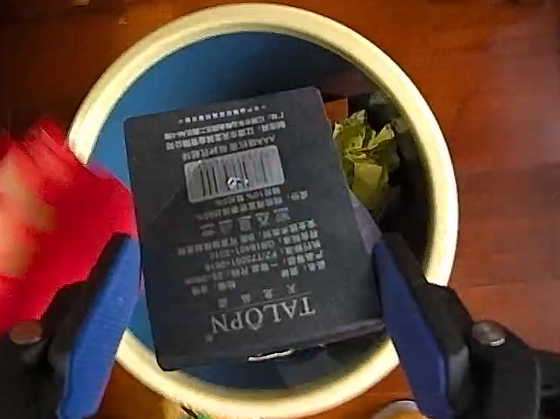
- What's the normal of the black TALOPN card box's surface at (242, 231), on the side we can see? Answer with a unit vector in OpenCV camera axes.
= (-0.05, -0.23, -0.97)
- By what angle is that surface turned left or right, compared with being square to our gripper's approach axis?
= 8° left
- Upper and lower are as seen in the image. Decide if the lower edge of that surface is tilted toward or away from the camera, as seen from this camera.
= toward the camera
